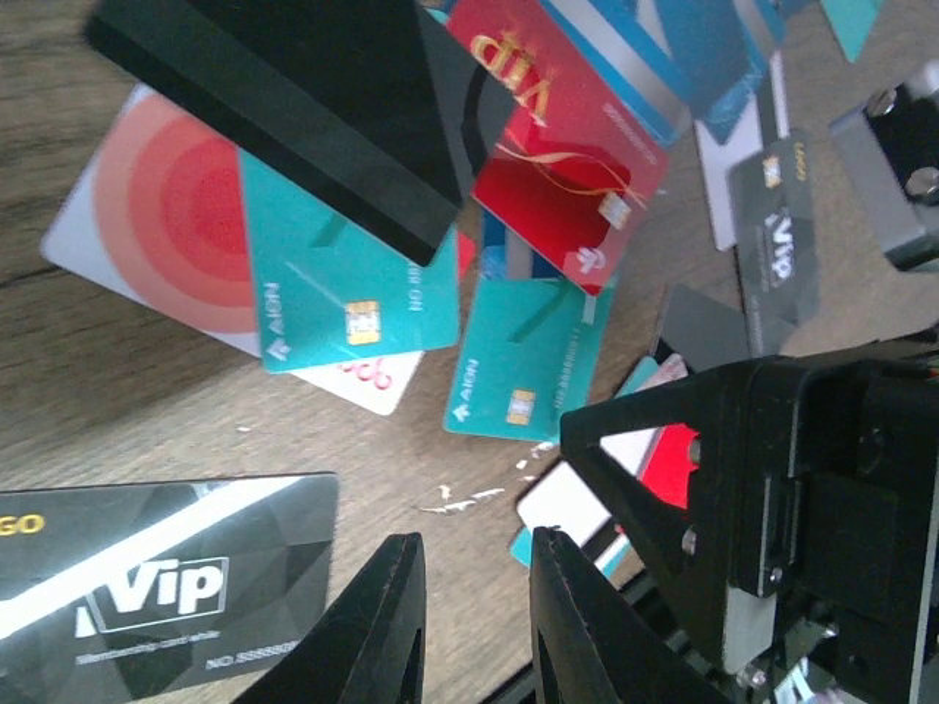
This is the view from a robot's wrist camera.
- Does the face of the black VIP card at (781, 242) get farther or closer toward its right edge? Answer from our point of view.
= Farther.
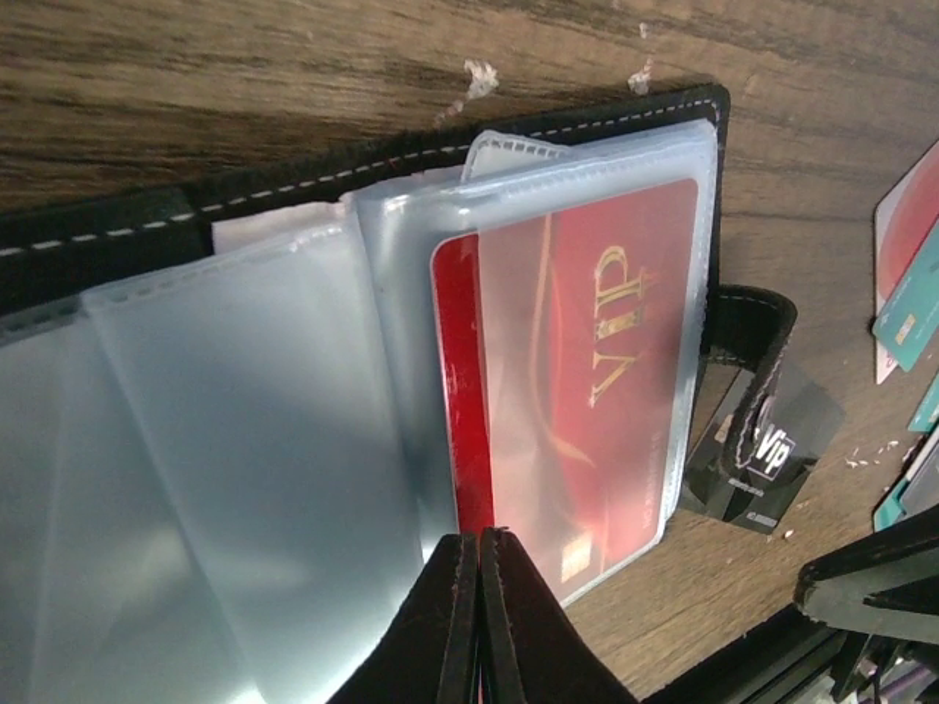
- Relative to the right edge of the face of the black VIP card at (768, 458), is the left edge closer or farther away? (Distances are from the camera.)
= Closer.
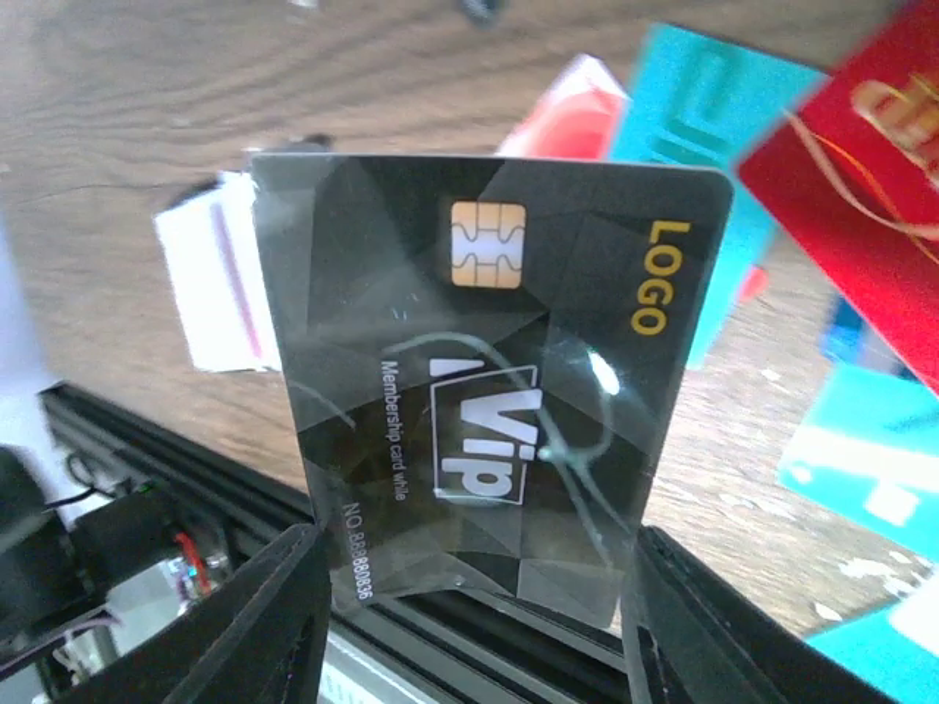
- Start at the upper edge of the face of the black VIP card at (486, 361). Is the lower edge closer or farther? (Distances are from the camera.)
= Farther.
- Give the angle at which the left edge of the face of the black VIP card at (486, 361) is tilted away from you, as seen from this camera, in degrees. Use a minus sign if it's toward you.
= 3
